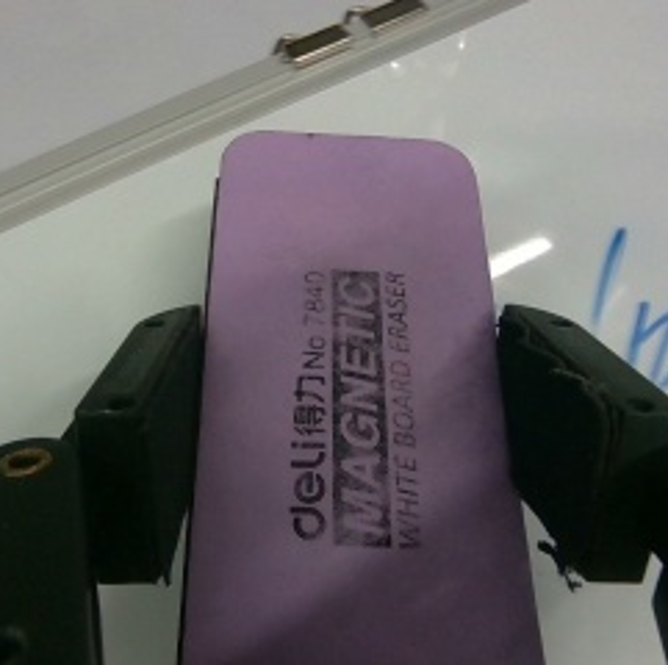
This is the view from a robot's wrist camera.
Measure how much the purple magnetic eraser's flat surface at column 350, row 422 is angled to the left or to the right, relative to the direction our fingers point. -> to the right by 3°
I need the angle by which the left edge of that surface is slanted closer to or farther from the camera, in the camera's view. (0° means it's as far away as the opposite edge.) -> closer to the camera by 8°
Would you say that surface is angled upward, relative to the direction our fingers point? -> yes
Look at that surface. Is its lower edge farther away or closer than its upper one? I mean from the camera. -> closer
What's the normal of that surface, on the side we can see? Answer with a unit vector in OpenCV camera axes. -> [0.10, -0.42, -0.90]
